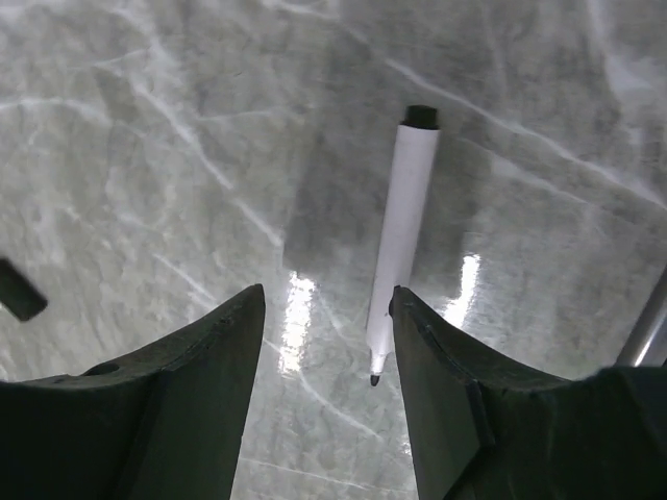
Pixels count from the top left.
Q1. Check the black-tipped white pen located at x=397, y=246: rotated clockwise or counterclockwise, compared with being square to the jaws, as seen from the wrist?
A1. clockwise

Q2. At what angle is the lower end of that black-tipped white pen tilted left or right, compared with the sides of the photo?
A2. left by 12°

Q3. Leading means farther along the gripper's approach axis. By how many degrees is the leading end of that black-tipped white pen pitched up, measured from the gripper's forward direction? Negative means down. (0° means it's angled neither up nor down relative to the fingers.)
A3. 63

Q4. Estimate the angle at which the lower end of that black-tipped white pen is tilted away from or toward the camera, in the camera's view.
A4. away from the camera by 24°

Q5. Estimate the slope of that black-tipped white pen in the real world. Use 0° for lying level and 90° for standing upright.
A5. 2°

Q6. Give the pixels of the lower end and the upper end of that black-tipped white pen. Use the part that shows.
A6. x=368, y=384 and x=427, y=106

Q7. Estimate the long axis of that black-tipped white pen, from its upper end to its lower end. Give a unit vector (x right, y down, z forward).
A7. (-0.13, 0.91, 0.40)

